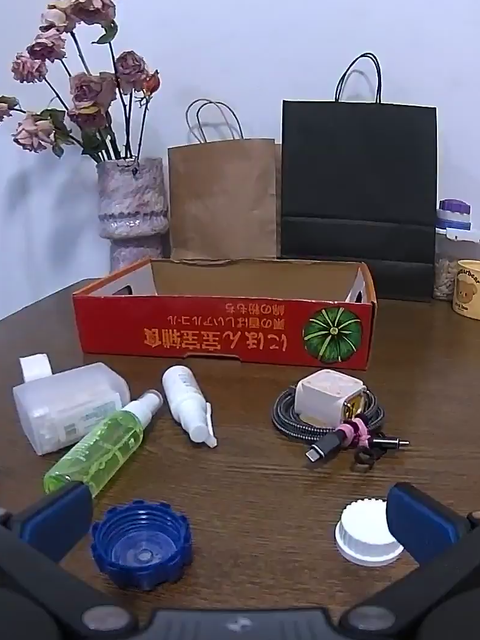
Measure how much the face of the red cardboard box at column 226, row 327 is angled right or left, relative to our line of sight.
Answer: 14 degrees left
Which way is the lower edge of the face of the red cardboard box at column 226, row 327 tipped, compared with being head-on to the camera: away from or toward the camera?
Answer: Away
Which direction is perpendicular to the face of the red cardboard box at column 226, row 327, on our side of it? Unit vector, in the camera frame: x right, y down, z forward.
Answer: x=-0.20, y=0.34, z=-0.92
